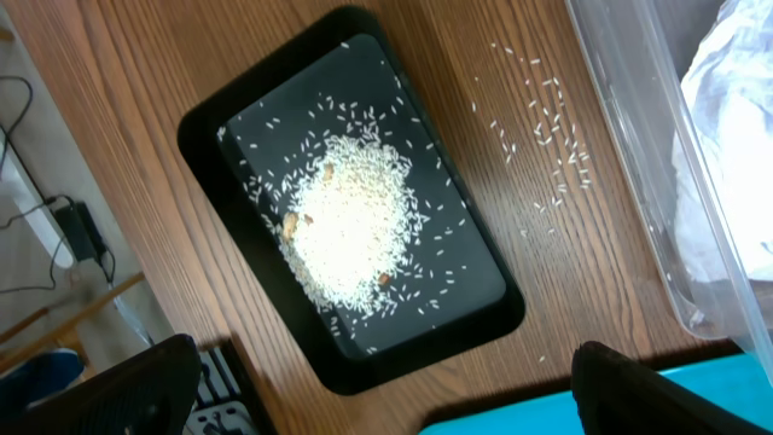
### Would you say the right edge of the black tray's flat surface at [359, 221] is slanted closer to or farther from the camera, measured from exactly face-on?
closer to the camera

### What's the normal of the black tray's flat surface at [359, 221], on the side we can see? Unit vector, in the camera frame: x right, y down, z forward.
x=-0.17, y=0.22, z=-0.96

